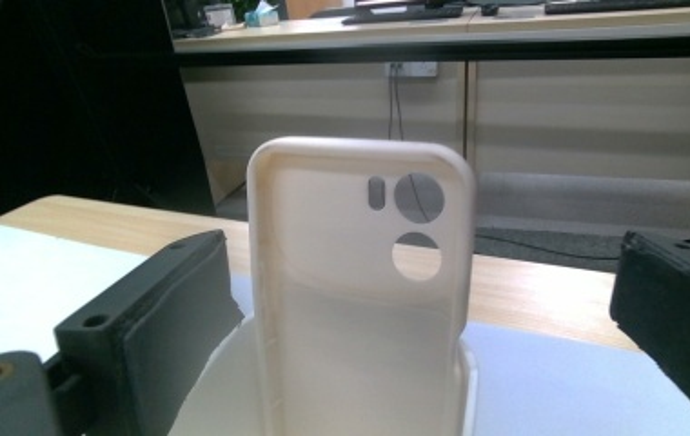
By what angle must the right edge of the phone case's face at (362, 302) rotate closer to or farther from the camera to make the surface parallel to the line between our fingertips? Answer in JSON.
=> {"turn": "farther", "degrees": 18}
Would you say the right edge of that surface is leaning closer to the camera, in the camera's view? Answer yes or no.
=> yes
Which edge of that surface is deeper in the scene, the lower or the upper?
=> lower
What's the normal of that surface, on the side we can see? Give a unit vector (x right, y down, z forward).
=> x=-0.39, y=0.23, z=-0.89
